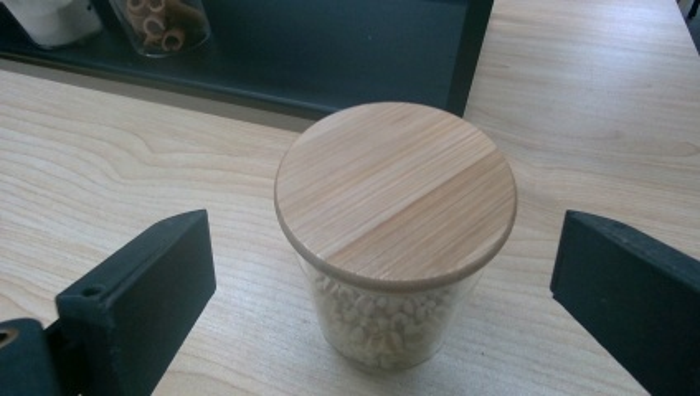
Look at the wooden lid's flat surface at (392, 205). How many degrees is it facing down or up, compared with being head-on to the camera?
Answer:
36° up
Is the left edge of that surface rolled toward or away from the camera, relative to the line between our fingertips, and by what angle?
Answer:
2° away
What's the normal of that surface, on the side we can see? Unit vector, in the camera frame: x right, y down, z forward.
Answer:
x=-0.03, y=-0.61, z=-0.79
